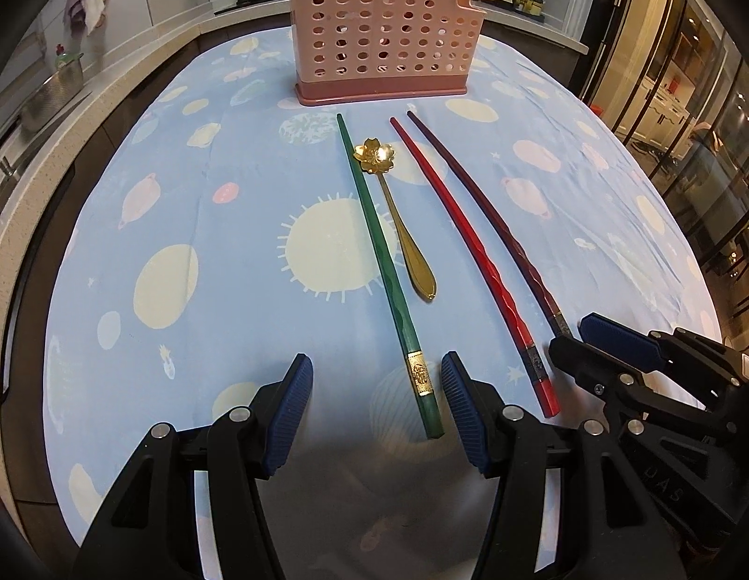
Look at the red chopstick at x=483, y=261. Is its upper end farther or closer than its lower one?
Farther
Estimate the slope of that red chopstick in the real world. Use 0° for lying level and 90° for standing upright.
1 degree
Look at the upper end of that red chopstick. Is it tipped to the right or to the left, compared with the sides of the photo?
Left
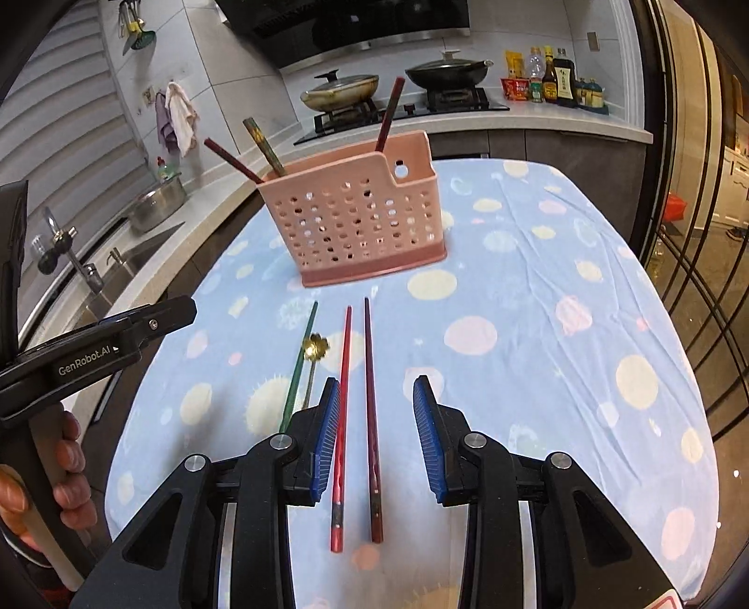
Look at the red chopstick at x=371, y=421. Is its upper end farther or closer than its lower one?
Farther
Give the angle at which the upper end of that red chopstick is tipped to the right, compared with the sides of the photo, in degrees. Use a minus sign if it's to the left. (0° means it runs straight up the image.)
-3
